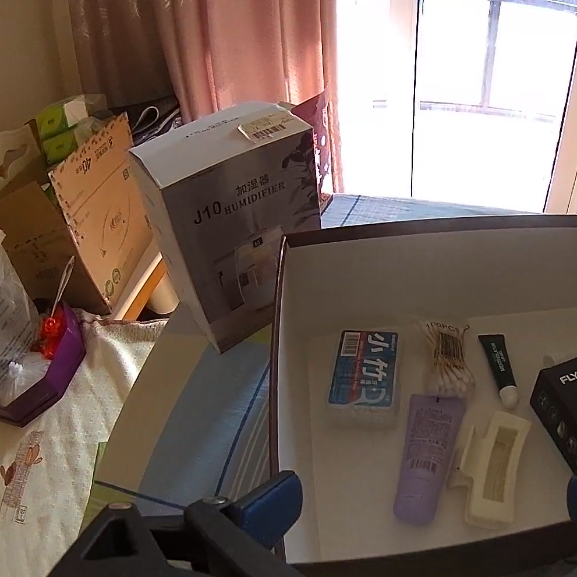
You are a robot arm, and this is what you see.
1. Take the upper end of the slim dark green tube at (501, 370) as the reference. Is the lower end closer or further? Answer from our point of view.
closer
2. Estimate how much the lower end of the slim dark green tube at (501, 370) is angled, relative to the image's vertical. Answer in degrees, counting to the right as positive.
17
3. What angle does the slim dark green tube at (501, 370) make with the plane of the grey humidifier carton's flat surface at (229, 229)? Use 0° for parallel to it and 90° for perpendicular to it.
51°
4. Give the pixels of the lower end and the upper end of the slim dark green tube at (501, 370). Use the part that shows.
(513, 408) and (489, 332)
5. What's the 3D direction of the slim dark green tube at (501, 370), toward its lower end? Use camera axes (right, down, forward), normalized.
(-0.13, 0.58, -0.80)
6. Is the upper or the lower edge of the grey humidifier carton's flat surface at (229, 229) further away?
lower
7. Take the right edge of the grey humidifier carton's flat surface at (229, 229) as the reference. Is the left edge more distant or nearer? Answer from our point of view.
nearer
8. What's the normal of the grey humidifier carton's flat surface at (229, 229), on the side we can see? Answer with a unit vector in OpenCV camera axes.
(0.51, 0.48, -0.71)
